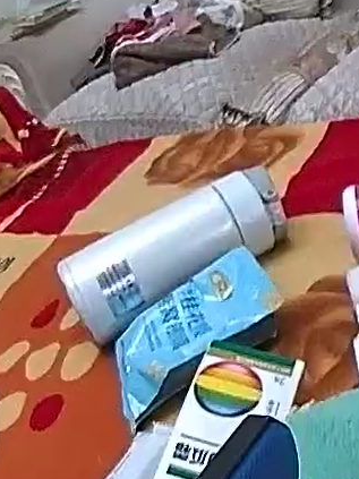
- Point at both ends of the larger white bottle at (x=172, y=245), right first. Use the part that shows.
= (x=275, y=187) and (x=72, y=306)
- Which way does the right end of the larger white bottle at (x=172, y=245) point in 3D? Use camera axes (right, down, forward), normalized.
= (0.87, -0.47, 0.15)
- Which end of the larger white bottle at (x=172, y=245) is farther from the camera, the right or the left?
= Right.
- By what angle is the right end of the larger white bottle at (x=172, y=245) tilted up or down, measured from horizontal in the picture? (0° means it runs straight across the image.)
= Up by 31 degrees.
